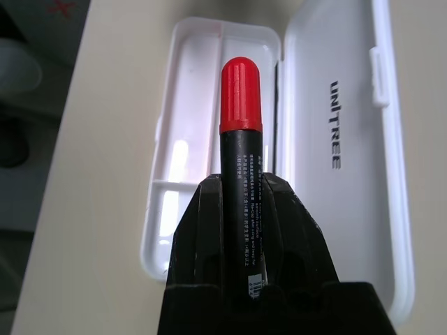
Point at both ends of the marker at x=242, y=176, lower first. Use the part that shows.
x=243, y=298 and x=240, y=57
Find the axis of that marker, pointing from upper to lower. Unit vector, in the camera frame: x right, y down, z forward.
(0.00, 0.99, -0.17)
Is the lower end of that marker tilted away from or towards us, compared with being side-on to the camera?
towards us
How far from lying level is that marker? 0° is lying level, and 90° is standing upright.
4 degrees
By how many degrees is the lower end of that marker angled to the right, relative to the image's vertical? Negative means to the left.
1
